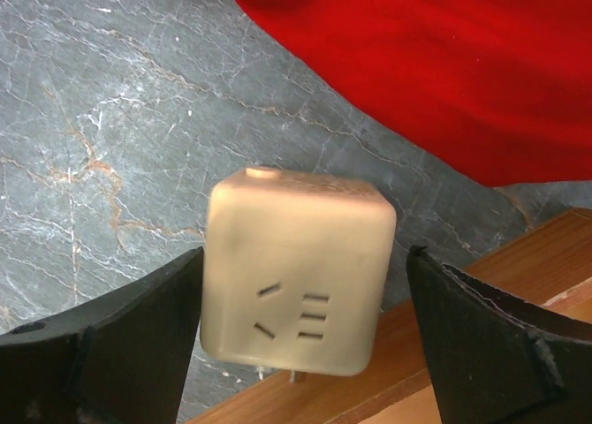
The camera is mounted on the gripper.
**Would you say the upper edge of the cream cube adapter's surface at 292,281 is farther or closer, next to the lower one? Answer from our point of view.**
closer

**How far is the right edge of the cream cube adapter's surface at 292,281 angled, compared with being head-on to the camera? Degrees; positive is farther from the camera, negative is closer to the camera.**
0

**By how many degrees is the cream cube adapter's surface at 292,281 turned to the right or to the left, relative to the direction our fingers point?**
right by 4°

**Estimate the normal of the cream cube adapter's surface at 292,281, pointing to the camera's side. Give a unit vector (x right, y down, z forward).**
x=0.01, y=0.21, z=-0.98

